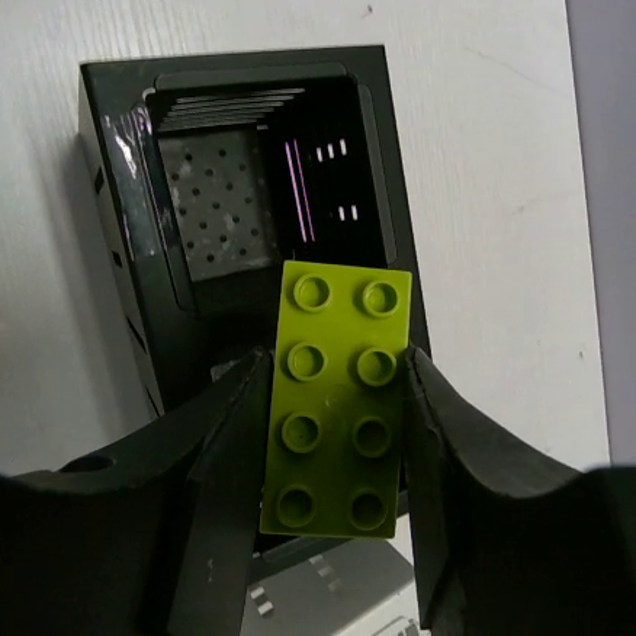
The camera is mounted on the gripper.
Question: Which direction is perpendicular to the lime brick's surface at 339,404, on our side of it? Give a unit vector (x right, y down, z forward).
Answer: [-0.02, -0.13, -0.99]

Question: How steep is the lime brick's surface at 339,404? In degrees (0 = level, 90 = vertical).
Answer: 28°

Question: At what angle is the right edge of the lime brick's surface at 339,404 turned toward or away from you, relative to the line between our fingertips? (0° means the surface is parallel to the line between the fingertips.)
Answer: Away by 3°

